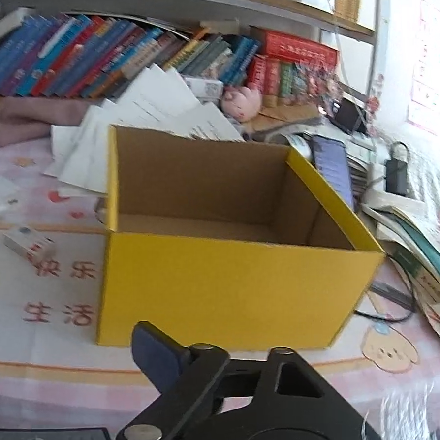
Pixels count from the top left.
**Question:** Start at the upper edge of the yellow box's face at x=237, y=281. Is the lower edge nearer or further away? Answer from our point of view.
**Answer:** further away

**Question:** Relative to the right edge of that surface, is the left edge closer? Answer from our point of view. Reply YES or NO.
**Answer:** YES

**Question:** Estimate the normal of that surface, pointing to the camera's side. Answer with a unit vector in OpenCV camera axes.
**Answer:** (0.23, 0.53, -0.82)

